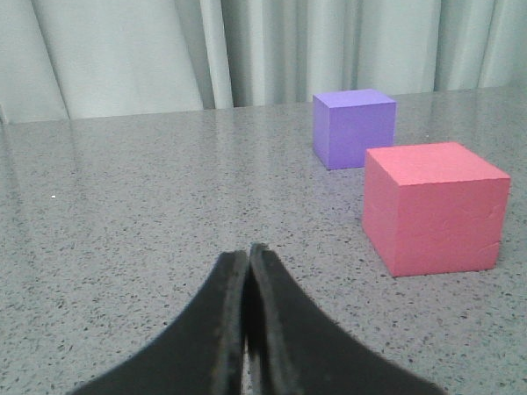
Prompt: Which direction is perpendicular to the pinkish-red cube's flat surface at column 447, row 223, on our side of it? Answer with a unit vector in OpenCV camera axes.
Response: (0.06, 0.43, -0.90)

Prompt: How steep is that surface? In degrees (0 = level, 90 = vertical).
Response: 89°

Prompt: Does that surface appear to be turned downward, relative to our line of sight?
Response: yes

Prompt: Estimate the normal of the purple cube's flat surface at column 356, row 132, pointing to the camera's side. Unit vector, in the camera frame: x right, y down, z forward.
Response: (0.12, 0.44, -0.89)

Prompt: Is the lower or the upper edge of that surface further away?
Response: the lower edge

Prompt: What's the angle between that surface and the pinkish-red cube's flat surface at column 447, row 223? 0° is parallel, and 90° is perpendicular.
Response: 3°

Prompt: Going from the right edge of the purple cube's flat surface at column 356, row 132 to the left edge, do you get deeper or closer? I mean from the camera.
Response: closer

